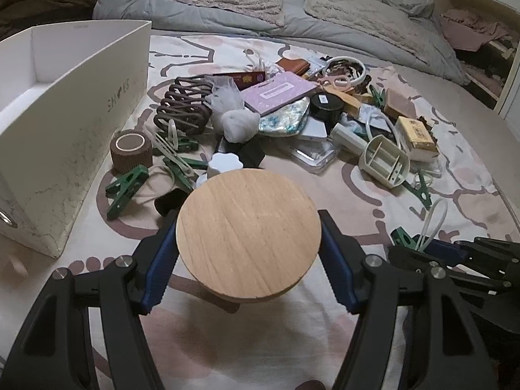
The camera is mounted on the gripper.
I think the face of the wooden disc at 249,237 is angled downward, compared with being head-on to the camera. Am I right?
no
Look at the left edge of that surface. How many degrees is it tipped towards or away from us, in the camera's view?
0°
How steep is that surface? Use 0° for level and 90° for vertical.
9°
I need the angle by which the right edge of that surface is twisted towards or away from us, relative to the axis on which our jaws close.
1° towards
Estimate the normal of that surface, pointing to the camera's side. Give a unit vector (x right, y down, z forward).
x=0.03, y=-0.57, z=-0.82
